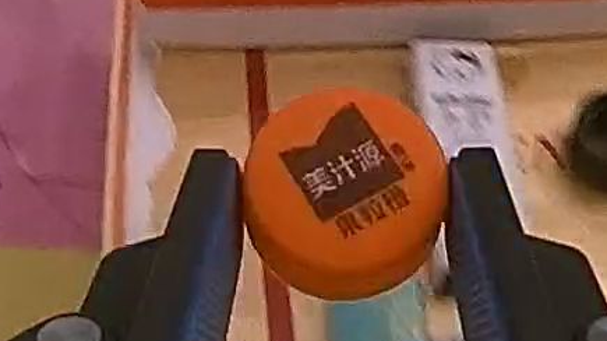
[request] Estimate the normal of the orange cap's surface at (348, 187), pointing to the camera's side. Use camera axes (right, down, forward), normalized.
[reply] [-0.01, -0.29, -0.96]
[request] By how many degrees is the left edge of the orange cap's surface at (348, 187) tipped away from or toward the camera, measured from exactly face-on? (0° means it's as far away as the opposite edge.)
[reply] toward by 2 degrees
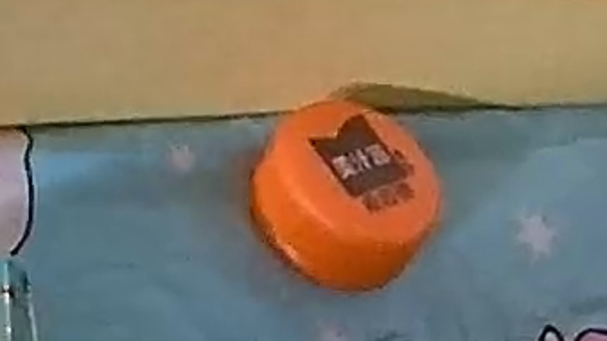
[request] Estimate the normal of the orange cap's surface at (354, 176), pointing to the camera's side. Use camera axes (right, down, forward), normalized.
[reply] [0.41, -0.59, -0.70]
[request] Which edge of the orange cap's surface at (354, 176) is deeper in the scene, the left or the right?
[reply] right
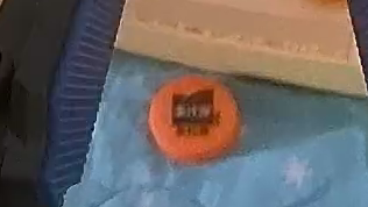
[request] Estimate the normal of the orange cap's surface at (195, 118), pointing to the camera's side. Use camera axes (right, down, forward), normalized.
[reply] [-0.13, -0.30, -0.95]
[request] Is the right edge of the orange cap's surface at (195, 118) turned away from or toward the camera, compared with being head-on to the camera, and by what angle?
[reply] toward by 7 degrees
